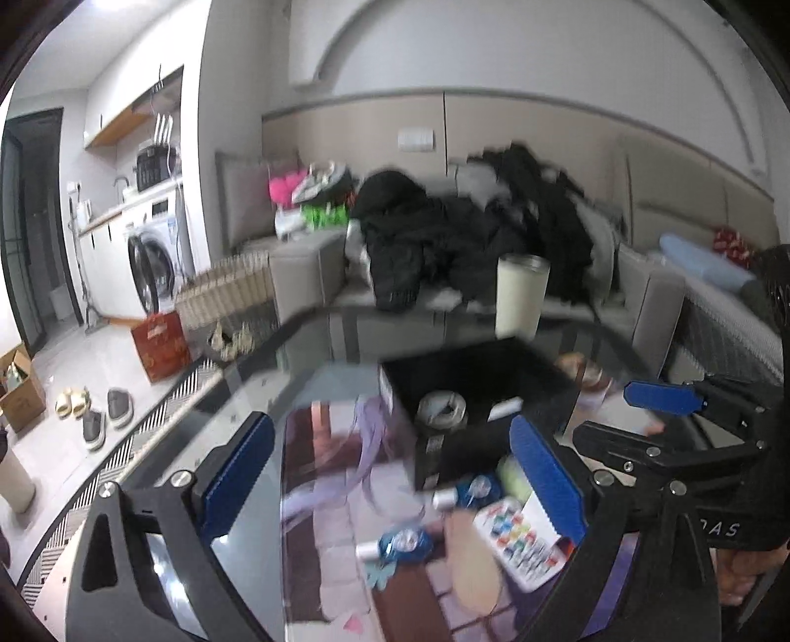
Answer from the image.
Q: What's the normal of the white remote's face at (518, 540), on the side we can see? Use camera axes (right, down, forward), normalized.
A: (-0.04, -0.90, -0.44)
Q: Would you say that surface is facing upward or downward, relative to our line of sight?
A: up
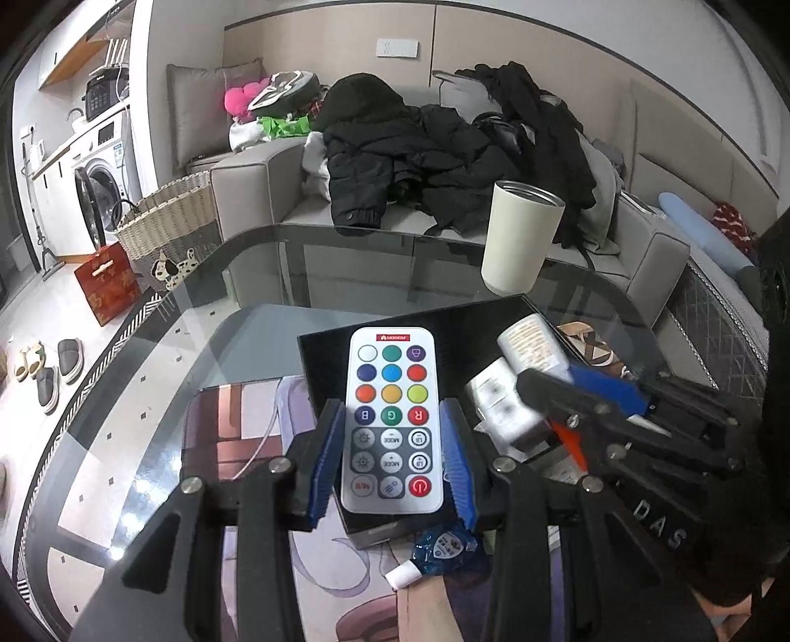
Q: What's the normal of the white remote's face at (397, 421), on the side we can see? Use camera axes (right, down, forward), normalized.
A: (0.00, -0.57, -0.82)
